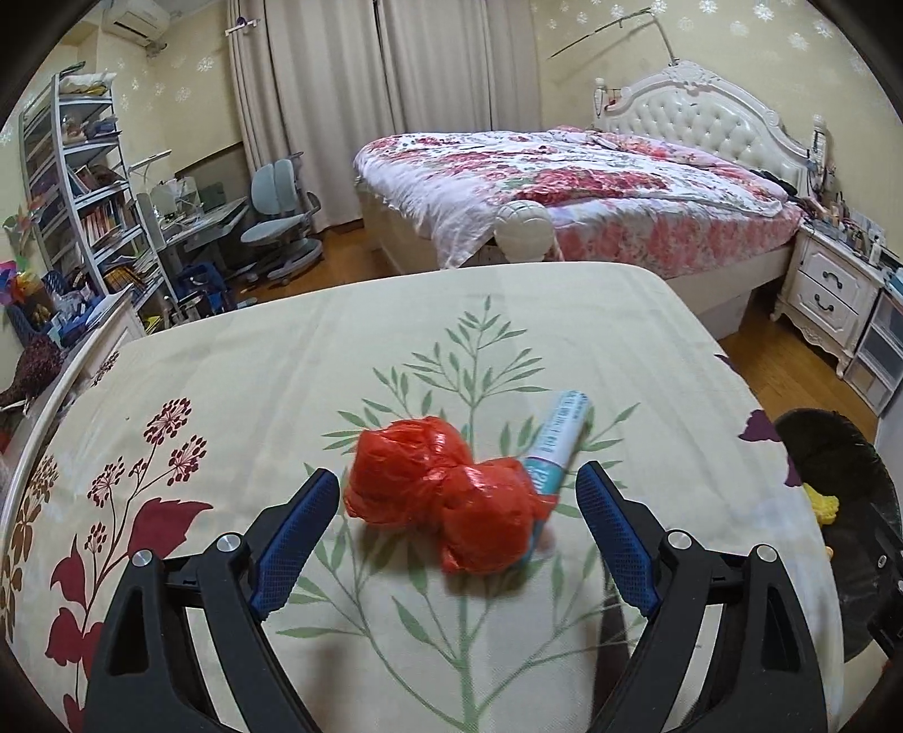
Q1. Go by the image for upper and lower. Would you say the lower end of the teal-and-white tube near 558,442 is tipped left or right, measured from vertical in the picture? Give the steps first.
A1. Ends: lower 534,491; upper 579,391
Result: left

